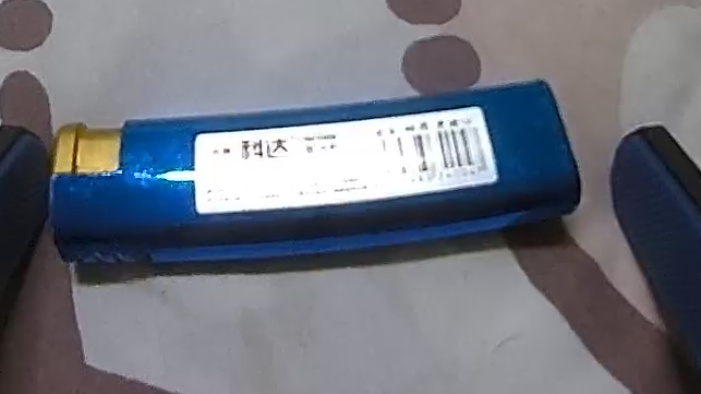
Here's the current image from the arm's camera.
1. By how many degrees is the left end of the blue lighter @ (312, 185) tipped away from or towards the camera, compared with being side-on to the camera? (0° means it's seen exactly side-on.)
1 deg towards
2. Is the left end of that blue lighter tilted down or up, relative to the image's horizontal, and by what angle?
8 deg down
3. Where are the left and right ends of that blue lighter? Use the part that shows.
(50, 209) and (571, 136)
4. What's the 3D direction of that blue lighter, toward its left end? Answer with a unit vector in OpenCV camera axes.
x=-0.99, y=0.15, z=-0.07
